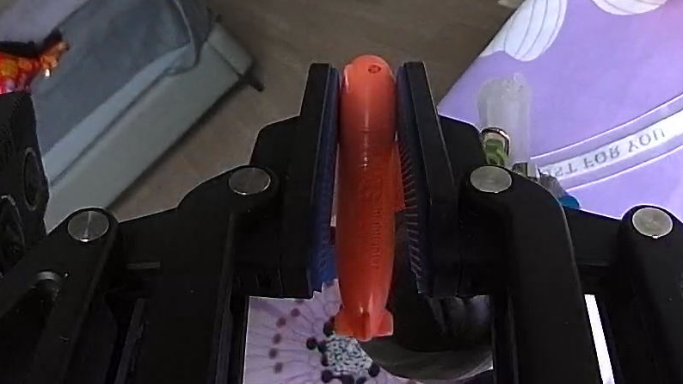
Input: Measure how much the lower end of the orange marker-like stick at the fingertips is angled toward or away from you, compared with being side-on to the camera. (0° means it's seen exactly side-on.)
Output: Away from me by 6°.
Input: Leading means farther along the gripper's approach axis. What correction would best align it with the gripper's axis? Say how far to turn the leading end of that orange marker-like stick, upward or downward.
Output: Turn it downward by 52°.
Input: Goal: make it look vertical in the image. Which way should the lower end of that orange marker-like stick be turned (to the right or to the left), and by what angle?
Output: Turn it to the right by 1°.
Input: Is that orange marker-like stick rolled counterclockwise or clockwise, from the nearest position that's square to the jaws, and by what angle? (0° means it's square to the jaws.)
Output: Clockwise by 1°.
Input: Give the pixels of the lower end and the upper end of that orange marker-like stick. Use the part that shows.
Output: (x=365, y=340) and (x=369, y=55)
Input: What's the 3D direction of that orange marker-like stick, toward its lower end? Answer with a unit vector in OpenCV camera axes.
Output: [-0.02, 1.00, 0.08]
